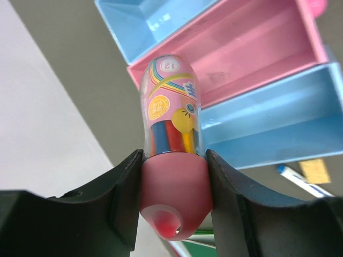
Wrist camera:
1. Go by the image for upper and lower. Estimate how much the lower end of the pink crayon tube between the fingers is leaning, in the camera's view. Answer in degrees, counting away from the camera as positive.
-33
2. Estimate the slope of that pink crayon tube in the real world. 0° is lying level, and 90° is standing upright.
47°
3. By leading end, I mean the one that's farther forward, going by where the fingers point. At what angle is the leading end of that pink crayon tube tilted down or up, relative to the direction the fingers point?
8° up
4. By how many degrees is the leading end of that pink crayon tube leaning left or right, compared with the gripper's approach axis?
4° left
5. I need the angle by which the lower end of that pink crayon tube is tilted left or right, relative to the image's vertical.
4° right
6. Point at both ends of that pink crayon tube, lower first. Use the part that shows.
[181, 240] and [168, 55]
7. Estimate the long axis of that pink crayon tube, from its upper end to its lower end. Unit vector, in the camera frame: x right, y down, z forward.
[0.06, 0.84, -0.53]
